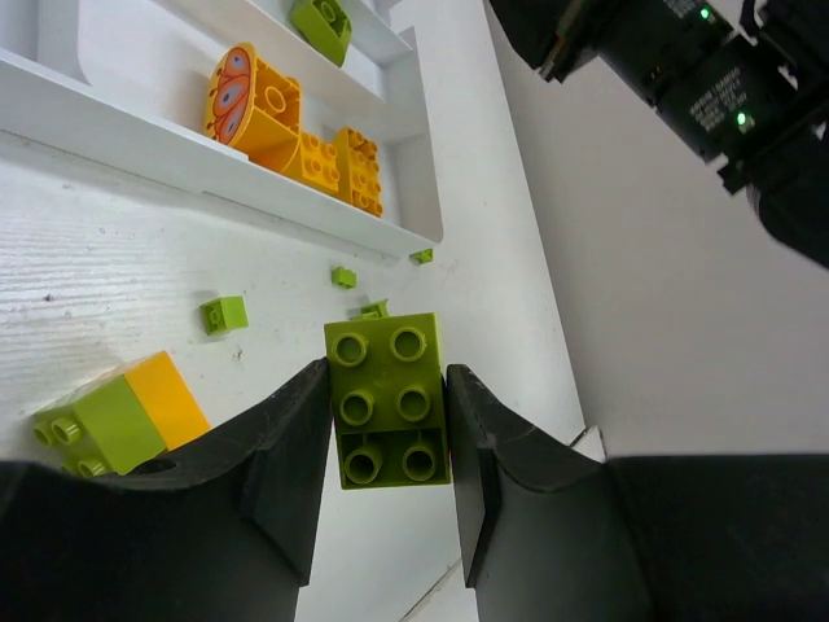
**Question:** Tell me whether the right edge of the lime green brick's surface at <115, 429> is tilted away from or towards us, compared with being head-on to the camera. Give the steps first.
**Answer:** Normal (right, down, forward): [0.82, -0.20, -0.54]
Result: Away.

